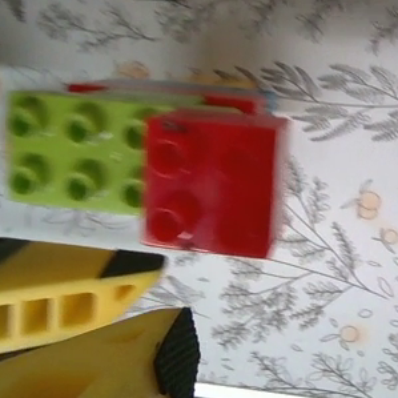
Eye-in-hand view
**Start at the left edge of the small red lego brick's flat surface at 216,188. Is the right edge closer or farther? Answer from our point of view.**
Closer.

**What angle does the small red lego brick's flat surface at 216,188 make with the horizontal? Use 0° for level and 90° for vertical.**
3°.

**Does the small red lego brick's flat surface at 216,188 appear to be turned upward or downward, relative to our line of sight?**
Down.

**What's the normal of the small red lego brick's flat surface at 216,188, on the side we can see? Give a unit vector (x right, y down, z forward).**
[-0.26, 0.25, -0.93]

